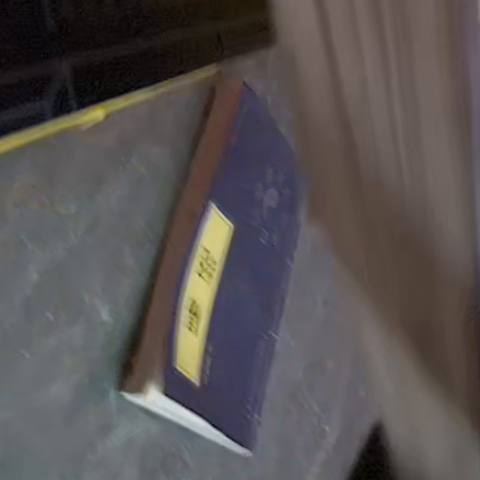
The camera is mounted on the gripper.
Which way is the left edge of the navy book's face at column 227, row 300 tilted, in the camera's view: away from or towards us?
towards

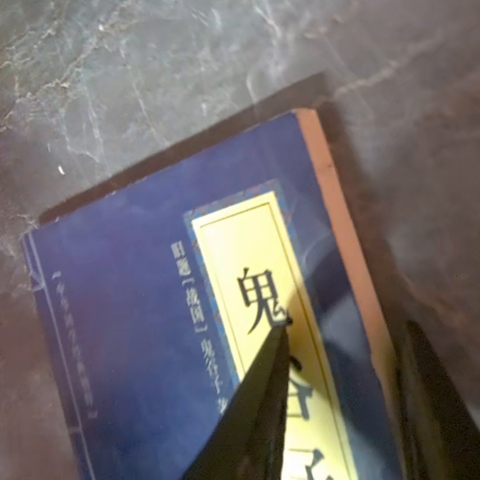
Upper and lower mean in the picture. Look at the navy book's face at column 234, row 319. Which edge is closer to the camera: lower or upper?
upper

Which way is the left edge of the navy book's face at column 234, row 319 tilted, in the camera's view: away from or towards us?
away

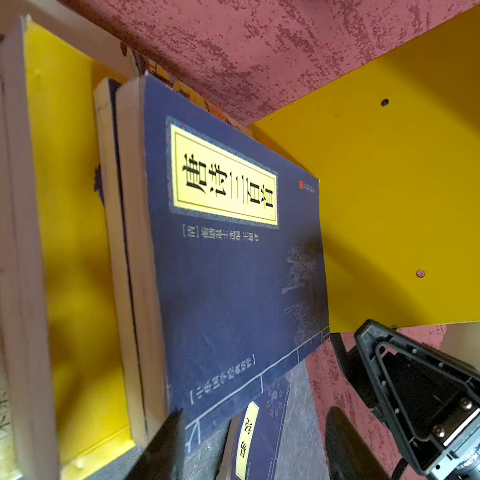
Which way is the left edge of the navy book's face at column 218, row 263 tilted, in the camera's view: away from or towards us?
towards

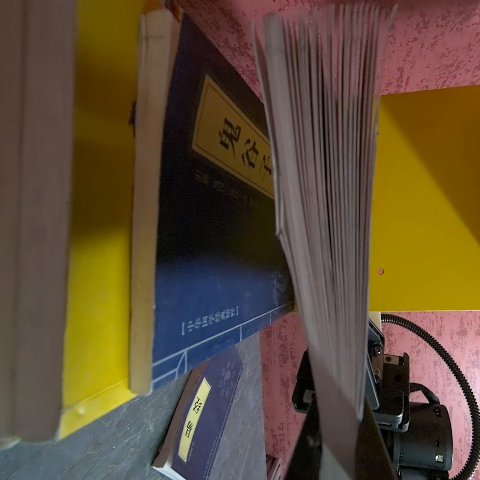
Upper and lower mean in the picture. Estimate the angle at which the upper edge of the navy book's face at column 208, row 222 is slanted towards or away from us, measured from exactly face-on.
2 deg towards

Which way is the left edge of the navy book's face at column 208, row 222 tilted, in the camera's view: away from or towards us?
towards

